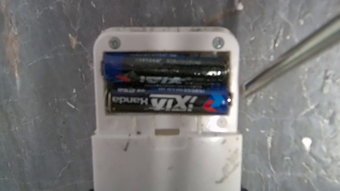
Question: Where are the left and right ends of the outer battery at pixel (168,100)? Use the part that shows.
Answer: (106,99) and (230,102)

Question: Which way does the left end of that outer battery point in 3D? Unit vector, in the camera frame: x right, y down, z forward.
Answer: [-1.00, -0.02, 0.03]

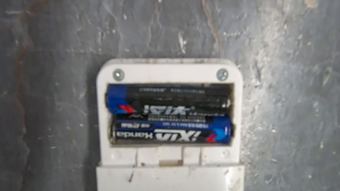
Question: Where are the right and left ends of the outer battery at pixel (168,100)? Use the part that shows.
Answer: (231,101) and (106,100)

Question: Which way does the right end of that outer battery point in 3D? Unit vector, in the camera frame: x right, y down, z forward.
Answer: [1.00, 0.01, 0.06]

